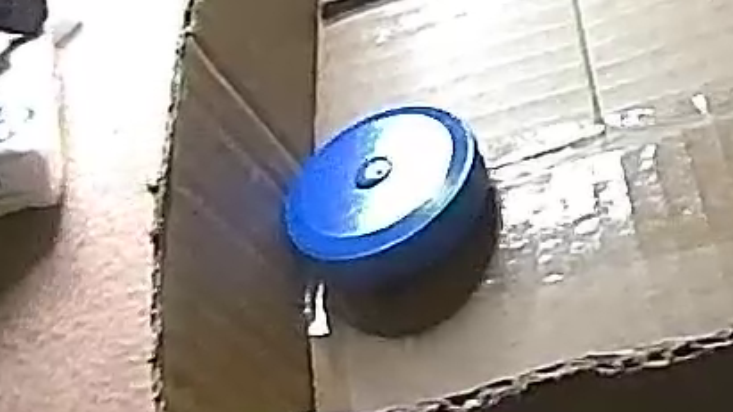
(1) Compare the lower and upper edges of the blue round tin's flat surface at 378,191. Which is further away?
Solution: Upper.
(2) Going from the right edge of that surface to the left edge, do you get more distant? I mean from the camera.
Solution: Yep.
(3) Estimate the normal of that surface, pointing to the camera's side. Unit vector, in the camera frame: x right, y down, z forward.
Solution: [-0.43, -0.55, -0.72]
